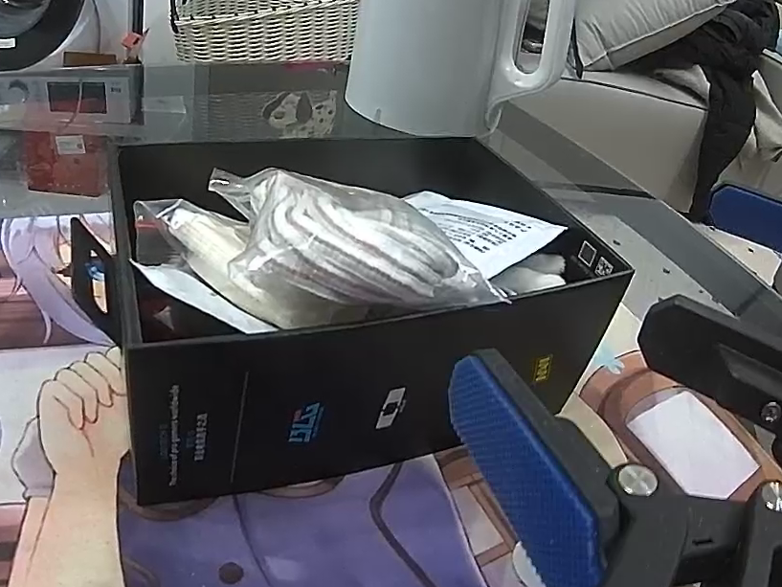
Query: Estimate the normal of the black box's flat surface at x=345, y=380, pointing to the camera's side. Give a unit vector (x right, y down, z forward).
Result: [0.42, 0.60, -0.68]
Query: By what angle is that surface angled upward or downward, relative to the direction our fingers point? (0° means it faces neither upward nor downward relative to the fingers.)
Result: Down by 12°
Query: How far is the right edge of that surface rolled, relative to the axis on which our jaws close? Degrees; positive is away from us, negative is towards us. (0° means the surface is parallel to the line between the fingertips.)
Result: 10
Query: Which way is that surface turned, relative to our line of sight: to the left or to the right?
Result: Right
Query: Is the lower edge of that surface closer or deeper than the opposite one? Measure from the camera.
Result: Deeper
